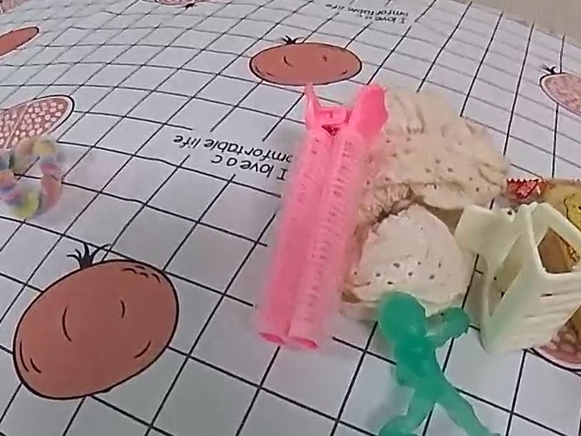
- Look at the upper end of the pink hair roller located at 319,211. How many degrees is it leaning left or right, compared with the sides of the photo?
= Right by 15°
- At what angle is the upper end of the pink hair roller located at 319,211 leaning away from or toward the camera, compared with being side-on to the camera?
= Away from the camera by 29°
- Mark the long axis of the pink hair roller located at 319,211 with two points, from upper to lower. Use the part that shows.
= 357,78 and 285,347
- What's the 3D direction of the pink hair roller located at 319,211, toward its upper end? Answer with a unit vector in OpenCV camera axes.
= (0.23, -0.87, 0.43)
